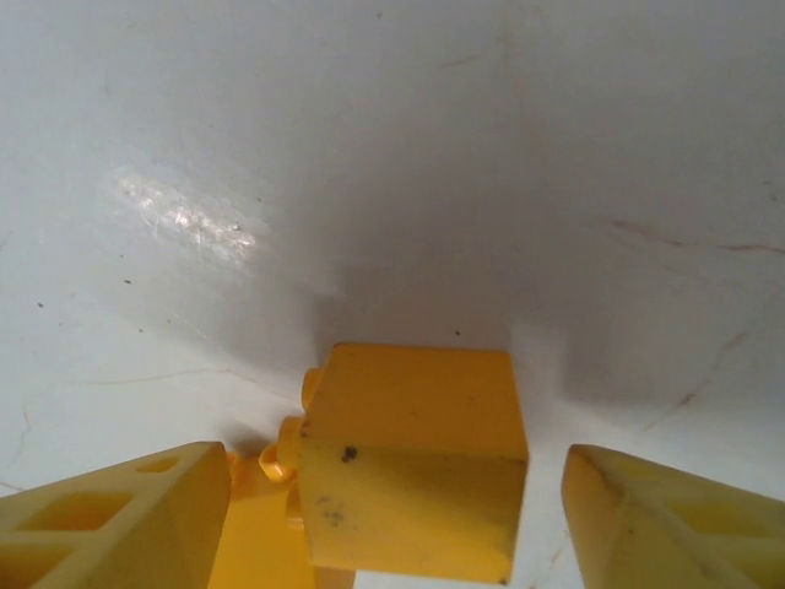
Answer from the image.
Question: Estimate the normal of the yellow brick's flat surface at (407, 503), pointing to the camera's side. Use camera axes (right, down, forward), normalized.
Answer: (-0.11, 0.40, -0.91)

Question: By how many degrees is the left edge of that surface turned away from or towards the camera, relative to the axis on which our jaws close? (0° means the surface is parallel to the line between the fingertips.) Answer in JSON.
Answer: {"direction": "away", "degrees": 6}

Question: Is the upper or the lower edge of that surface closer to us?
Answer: the upper edge

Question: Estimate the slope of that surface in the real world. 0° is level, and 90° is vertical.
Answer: 1°

